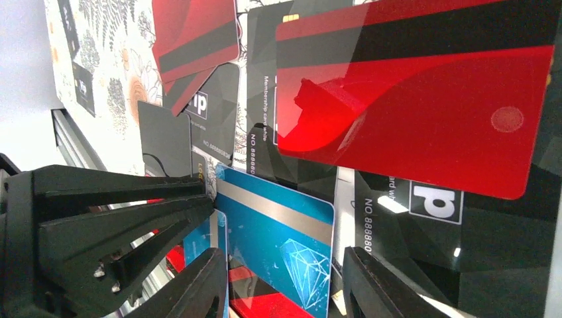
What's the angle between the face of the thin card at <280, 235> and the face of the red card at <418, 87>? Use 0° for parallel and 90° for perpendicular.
3°

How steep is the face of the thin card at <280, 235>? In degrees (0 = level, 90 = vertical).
3°

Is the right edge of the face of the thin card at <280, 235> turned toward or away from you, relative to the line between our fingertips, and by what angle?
44° toward me

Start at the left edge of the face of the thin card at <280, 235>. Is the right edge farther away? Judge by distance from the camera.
no

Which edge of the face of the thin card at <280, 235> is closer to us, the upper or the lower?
the upper edge

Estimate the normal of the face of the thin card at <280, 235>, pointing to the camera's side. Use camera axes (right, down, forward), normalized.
(-0.73, 0.14, -0.67)

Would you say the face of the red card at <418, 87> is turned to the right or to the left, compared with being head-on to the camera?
to the left

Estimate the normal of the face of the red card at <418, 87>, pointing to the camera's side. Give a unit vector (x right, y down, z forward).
(-0.70, 0.17, -0.69)

